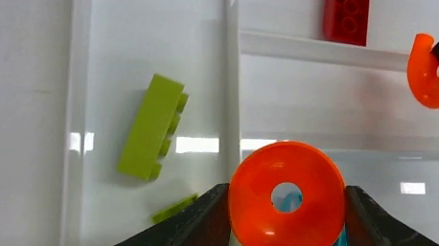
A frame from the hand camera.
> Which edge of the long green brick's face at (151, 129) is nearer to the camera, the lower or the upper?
The lower edge
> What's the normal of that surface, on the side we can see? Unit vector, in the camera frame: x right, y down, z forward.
[0.15, -0.19, -0.97]
